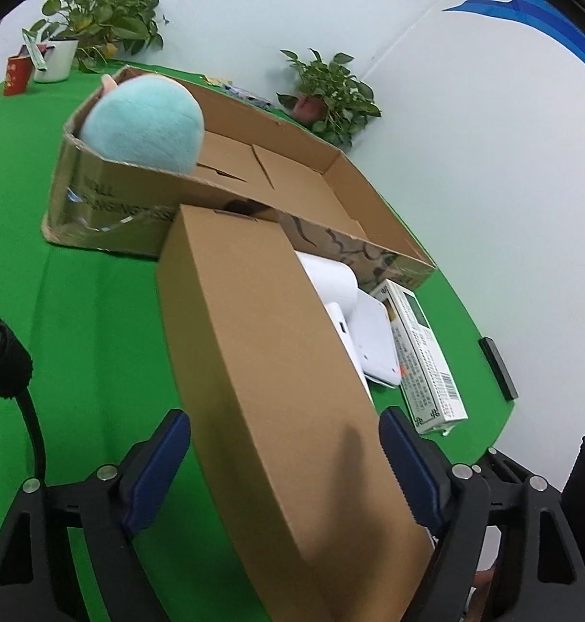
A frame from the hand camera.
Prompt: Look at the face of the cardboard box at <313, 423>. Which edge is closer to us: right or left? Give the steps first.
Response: Normal (right, down, forward): (0.48, -0.60, -0.64)
Result: Left.

